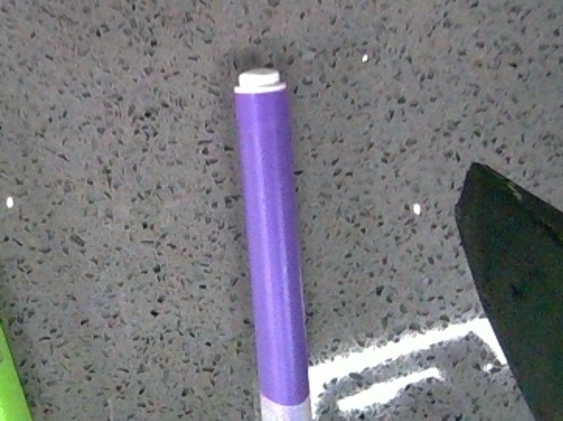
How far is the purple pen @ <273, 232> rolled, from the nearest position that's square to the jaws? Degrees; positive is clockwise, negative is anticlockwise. -7
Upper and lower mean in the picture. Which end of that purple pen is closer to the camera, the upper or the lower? Upper.
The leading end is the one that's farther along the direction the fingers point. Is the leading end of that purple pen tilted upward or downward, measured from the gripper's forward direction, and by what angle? 61° up.
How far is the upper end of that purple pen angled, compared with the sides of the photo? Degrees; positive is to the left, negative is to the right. 4
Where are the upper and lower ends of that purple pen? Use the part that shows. <260, 68> and <287, 420>
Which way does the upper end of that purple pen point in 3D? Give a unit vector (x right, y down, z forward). (-0.05, -0.96, -0.26)
